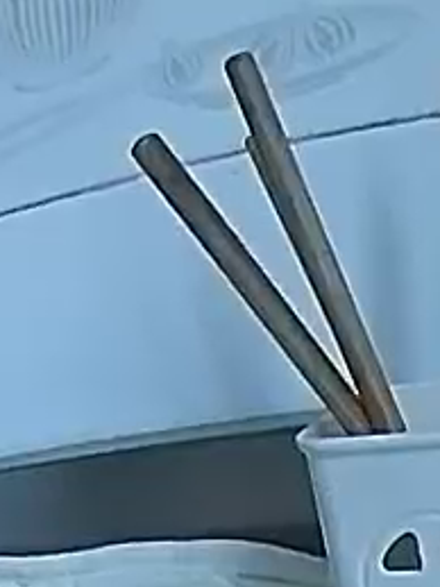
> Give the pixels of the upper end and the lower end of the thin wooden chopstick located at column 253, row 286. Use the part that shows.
column 140, row 136 and column 367, row 437
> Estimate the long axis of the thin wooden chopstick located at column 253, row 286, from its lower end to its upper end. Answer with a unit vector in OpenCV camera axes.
(-0.59, -0.77, -0.22)
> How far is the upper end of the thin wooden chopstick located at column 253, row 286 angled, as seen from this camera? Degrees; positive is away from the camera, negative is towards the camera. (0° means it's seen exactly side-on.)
-14
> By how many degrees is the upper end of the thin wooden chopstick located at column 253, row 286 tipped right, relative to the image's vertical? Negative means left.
-37
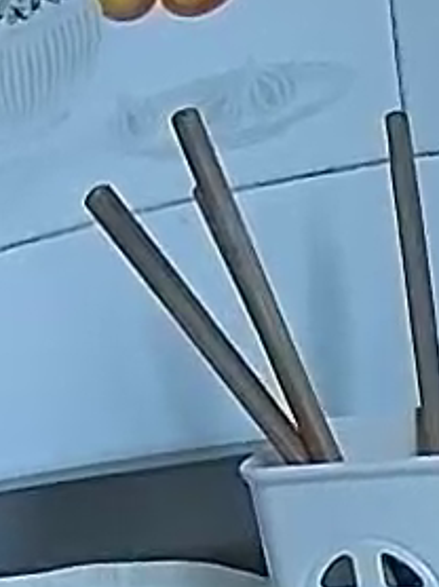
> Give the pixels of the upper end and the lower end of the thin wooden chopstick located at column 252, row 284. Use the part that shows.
column 178, row 108 and column 328, row 460
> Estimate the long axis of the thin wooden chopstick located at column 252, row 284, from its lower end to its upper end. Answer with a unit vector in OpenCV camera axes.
(-0.41, -0.91, 0.08)
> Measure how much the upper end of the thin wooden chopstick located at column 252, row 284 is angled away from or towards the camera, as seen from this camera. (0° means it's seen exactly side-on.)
4 degrees away
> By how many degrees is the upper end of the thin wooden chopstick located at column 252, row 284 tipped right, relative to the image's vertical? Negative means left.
-23
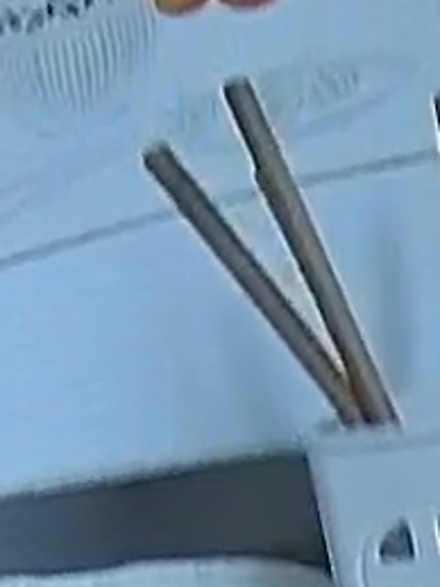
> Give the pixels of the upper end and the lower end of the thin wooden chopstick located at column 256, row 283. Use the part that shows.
column 148, row 148 and column 363, row 421
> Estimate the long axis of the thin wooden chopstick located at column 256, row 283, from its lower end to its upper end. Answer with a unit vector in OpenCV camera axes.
(-0.61, -0.78, -0.12)
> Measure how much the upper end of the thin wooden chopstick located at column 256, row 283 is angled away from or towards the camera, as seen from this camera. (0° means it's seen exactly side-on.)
8 degrees towards
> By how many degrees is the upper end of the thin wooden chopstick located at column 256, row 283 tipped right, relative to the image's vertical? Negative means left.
-38
